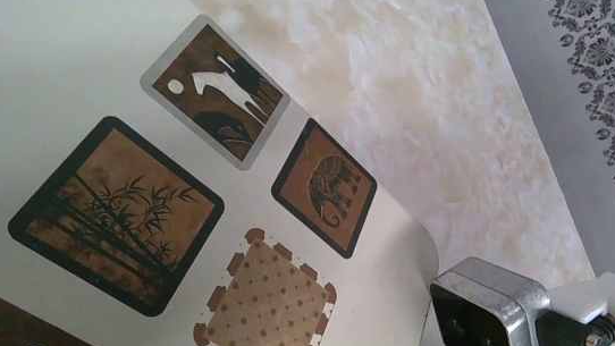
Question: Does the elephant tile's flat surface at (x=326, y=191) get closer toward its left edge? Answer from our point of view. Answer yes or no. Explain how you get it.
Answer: Normal (right, down, forward): (0.60, -0.33, -0.72)
Result: Yes.

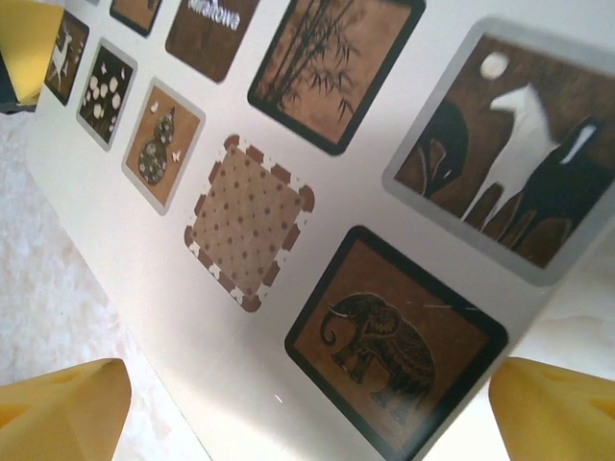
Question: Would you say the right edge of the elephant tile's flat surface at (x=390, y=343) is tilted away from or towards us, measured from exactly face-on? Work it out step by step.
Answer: Normal (right, down, forward): (-0.57, -0.05, -0.82)
Result: Towards us.

